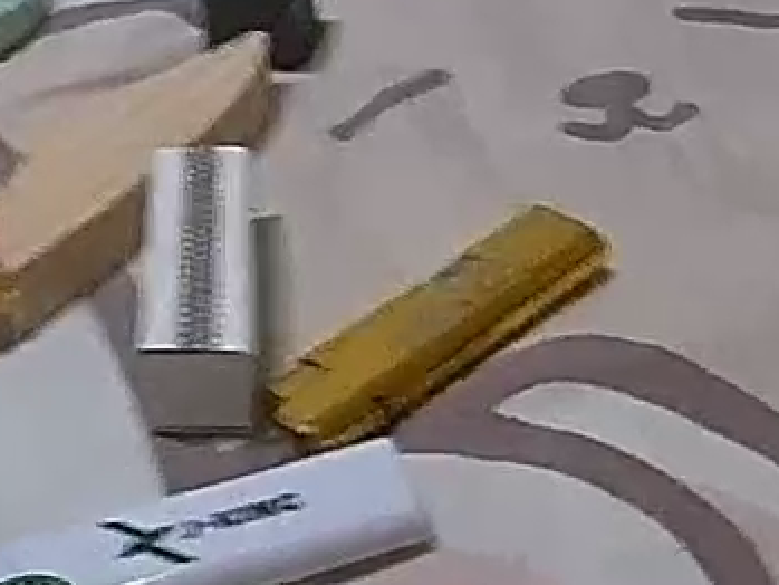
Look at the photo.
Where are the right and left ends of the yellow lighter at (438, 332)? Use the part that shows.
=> (598, 226) and (274, 436)
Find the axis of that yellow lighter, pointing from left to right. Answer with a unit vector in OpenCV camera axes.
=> [0.73, -0.44, 0.51]
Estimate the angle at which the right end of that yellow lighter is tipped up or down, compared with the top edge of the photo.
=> 33° up
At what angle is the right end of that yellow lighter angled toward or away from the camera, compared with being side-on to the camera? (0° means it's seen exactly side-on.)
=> 32° away
